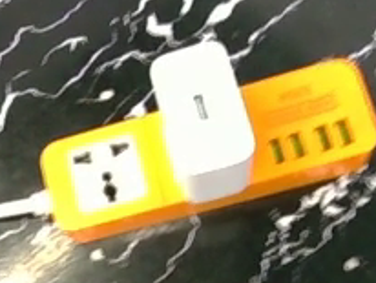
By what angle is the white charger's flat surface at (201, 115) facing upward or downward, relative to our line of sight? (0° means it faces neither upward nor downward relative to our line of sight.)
20° up

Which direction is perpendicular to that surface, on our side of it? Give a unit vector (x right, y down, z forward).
x=-0.08, y=-0.31, z=-0.95

